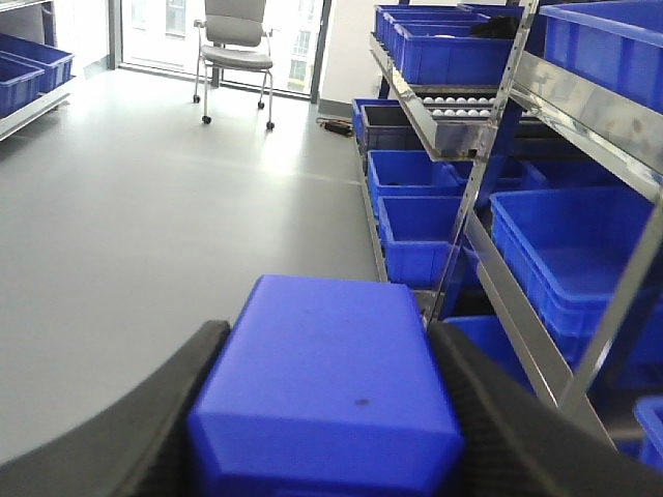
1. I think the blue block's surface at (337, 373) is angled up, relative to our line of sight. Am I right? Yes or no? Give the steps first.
Normal (right, down, forward): x=0.07, y=-0.92, z=-0.38
Result: yes
